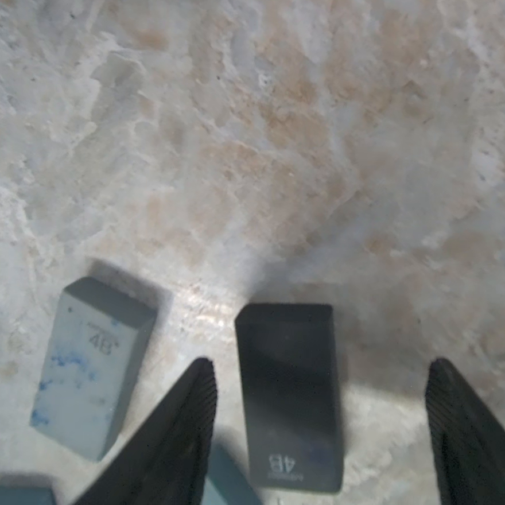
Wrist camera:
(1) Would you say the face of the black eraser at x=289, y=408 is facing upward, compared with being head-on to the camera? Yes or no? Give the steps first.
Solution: Normal (right, down, forward): [-0.32, 0.34, -0.89]
Result: no
